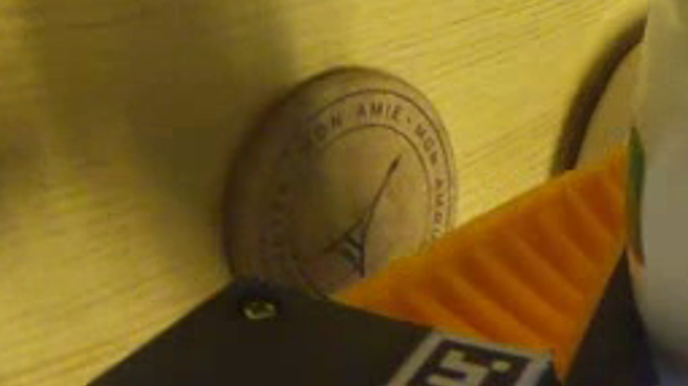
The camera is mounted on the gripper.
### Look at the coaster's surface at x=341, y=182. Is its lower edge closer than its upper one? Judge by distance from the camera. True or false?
False

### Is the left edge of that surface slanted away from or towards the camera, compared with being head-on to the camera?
Towards the camera

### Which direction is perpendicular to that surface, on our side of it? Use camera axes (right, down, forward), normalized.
x=0.79, y=0.15, z=-0.59

